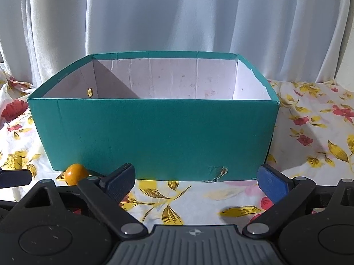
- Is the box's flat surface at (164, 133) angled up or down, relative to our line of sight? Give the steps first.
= Normal (right, down, forward): (-0.04, 0.57, -0.82)
Result: Down
